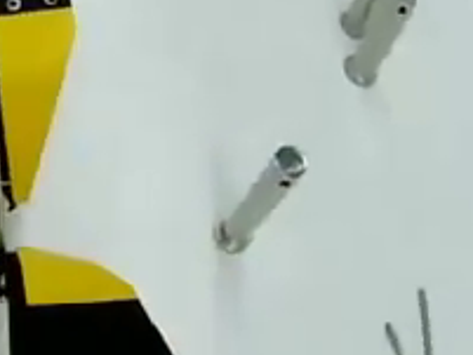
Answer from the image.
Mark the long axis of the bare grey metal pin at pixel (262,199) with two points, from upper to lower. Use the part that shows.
(299,149) and (223,247)

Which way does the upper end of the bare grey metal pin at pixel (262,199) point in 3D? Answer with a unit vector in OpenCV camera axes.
[0.33, -0.51, -0.79]

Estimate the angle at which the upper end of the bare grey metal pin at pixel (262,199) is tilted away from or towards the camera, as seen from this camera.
Towards the camera by 54°.

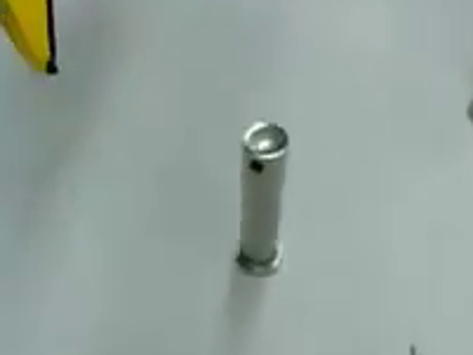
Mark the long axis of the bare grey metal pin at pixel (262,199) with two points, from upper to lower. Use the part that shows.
(268,124) and (258,274)

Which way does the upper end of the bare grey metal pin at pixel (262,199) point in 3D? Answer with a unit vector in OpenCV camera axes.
[0.00, -0.64, -0.77]

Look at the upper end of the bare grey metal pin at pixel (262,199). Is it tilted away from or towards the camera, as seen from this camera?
Towards the camera.

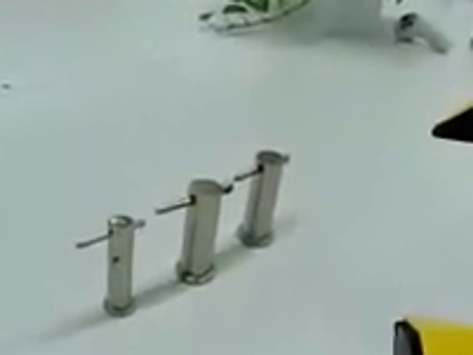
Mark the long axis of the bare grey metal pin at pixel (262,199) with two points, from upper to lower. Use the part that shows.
(269,150) and (253,248)

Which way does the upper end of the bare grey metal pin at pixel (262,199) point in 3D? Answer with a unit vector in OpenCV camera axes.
[0.11, -0.87, -0.47]

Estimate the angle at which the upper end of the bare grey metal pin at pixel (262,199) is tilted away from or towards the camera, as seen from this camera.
Towards the camera by 31°.

